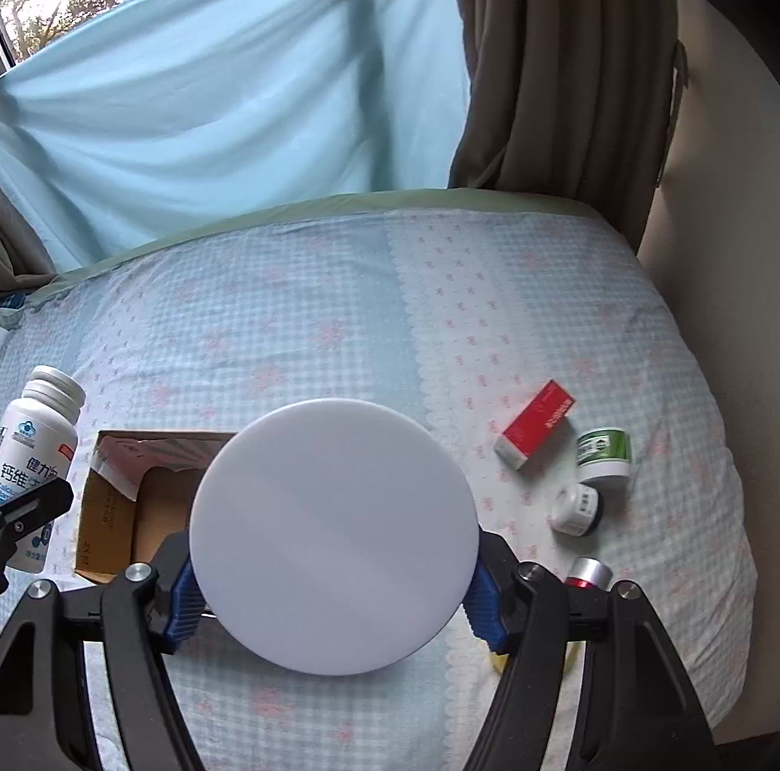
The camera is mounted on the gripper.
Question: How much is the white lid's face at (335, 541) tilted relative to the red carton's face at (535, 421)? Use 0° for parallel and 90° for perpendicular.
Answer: 17°

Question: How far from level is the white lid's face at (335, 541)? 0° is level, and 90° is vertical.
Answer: 16°

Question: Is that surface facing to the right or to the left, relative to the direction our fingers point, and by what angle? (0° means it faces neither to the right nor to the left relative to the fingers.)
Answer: 1° right

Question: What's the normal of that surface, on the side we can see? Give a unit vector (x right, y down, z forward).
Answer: (0.17, -0.29, -0.94)

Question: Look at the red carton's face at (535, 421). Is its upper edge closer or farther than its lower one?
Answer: farther

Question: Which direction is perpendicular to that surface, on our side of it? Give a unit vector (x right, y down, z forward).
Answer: (-0.05, -0.48, -0.88)

